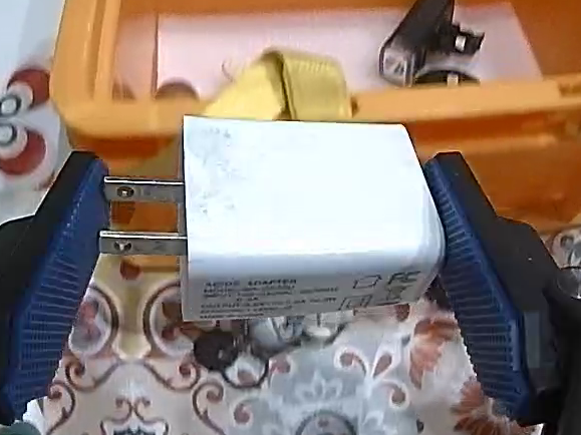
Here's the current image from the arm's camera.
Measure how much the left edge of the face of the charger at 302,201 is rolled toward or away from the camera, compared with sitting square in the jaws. 2 deg toward
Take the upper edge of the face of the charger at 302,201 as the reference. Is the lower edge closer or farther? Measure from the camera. closer
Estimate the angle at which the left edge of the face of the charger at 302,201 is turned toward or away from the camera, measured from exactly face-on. 7 deg toward
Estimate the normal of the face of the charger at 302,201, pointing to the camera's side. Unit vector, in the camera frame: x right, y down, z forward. x=0.09, y=-0.36, z=-0.93
